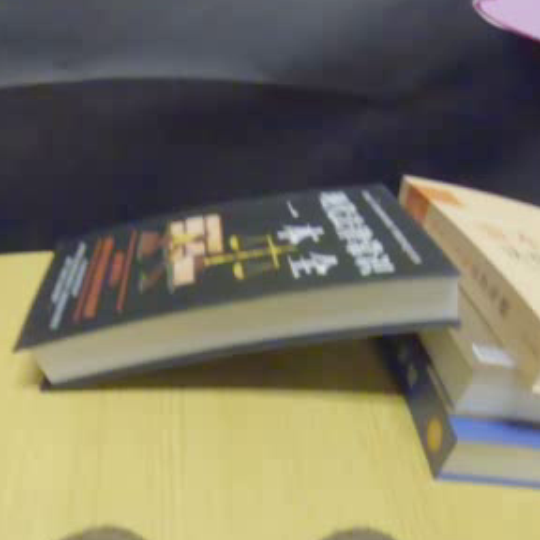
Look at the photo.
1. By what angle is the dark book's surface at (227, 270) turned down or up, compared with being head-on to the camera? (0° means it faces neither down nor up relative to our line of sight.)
up by 60 degrees
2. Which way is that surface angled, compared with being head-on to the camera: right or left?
left
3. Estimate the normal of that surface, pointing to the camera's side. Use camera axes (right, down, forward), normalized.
x=-0.19, y=-0.84, z=-0.50
